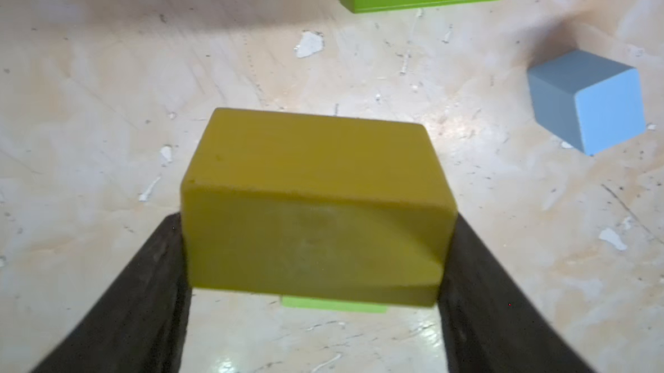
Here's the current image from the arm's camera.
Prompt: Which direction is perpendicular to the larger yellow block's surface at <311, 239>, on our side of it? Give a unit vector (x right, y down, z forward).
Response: (0.03, 0.63, -0.78)

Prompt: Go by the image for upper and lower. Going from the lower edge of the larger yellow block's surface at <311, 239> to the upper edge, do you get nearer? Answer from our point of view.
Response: yes

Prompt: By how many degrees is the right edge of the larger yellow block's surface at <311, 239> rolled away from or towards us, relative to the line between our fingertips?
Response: 2 degrees towards us

